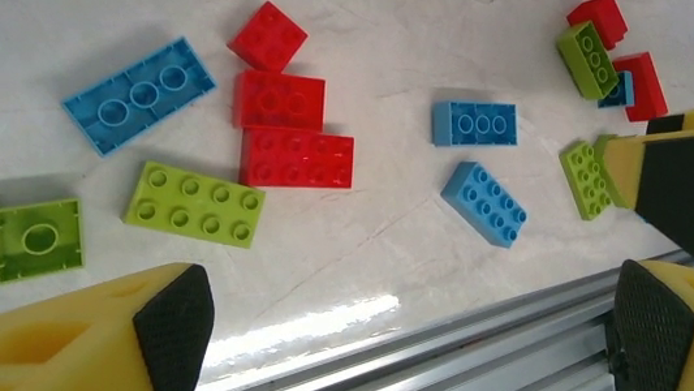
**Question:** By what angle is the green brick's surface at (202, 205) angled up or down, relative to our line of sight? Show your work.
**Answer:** Normal (right, down, forward): (0.45, 0.03, -0.89)
Result: 3 deg down

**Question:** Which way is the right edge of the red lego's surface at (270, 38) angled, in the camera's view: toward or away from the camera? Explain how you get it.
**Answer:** Normal (right, down, forward): (0.44, 0.09, -0.89)
Result: away

